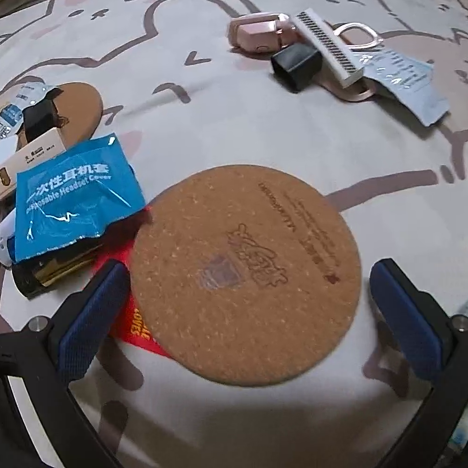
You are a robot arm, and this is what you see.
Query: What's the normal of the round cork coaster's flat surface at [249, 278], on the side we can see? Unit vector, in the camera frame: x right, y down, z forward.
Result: x=0.08, y=-0.40, z=-0.91
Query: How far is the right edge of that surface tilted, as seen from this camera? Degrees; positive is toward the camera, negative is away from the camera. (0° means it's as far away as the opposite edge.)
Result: -7
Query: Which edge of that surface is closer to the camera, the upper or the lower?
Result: Lower.
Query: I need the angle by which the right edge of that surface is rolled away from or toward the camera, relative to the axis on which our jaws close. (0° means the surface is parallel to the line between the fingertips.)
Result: Away by 6°.
